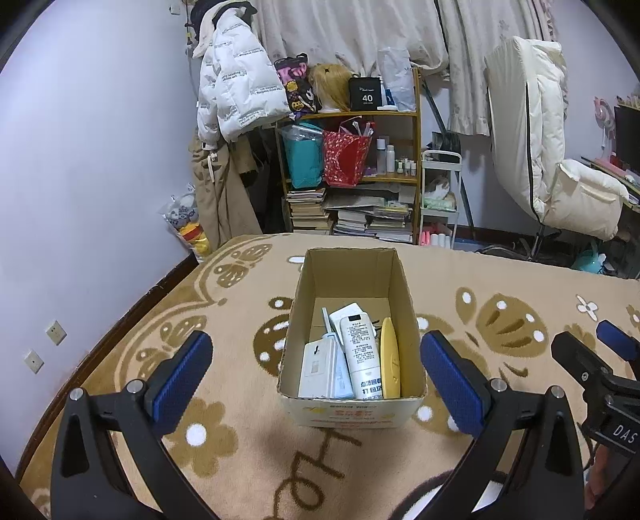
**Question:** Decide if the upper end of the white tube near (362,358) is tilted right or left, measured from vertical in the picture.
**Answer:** Left

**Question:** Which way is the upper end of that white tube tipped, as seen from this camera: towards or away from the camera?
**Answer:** Away

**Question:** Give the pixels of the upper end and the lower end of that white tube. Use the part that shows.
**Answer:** (353,314) and (371,401)

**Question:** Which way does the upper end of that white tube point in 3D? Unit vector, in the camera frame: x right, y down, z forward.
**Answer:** (-0.13, -0.76, 0.64)

